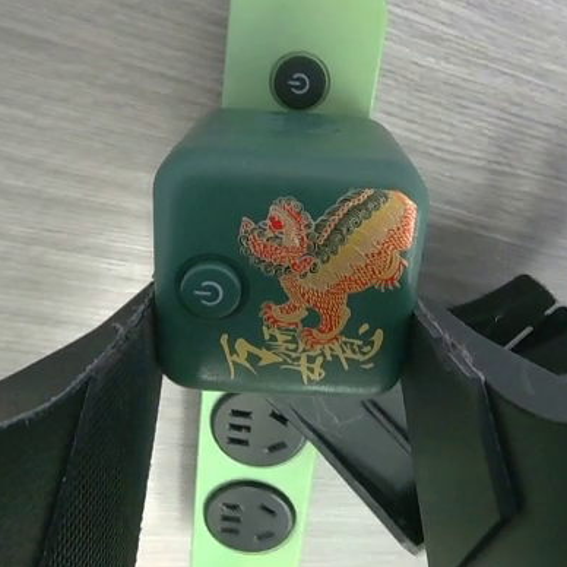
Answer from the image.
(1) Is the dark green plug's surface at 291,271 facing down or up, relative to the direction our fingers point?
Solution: Up
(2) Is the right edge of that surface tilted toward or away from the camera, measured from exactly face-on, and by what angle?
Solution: 0°
